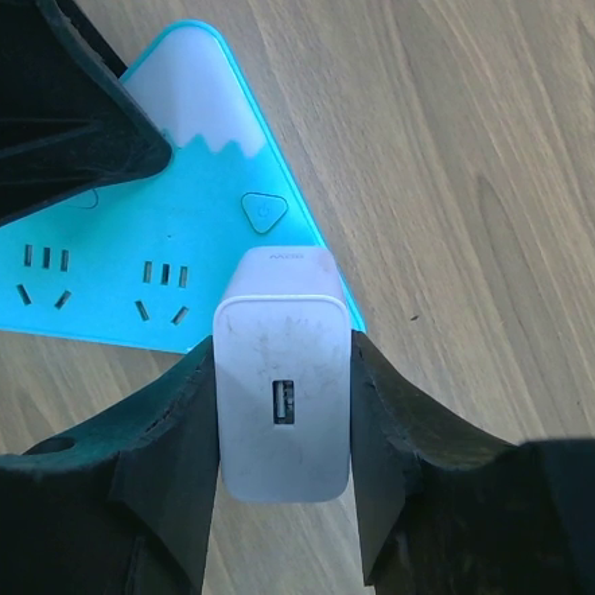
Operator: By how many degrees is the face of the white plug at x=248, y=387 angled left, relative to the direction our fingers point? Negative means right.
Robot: -3
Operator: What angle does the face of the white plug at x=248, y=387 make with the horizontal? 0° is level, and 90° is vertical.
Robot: 11°.
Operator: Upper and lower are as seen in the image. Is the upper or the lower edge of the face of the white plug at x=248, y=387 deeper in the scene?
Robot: Lower.
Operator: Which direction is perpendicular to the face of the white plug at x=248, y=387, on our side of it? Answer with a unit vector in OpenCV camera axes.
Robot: (0.01, 0.18, -0.98)
